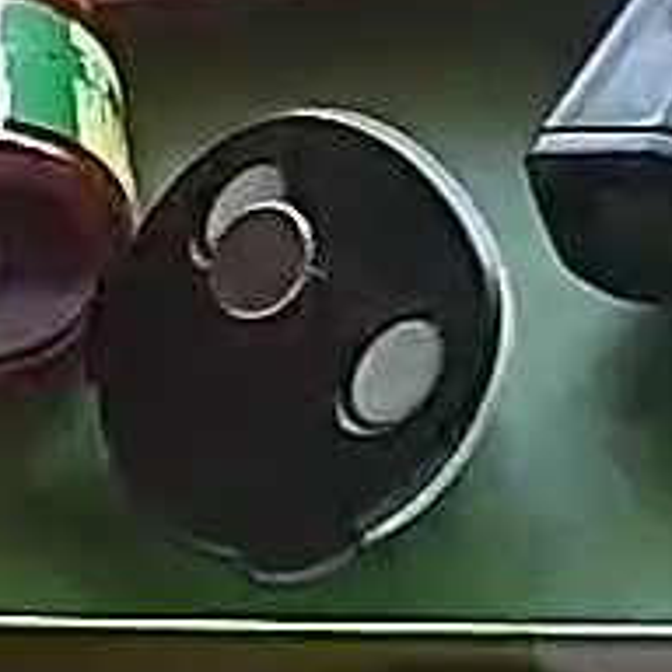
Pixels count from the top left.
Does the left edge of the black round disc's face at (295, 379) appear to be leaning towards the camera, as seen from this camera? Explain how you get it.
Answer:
Normal (right, down, forward): [-0.57, -0.32, -0.76]
Result: No.
